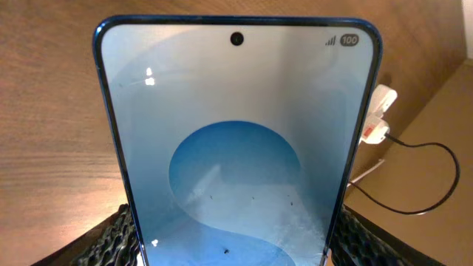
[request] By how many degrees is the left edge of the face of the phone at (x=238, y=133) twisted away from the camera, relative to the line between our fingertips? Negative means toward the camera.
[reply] 0
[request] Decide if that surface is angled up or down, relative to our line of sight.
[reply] Down
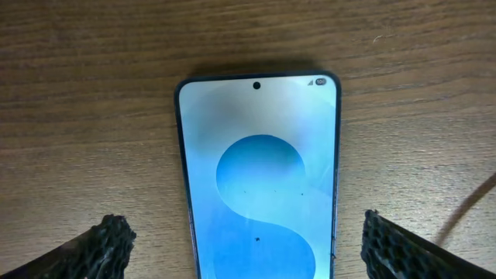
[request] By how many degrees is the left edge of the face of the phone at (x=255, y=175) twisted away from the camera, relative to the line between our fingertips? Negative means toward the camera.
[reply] 1
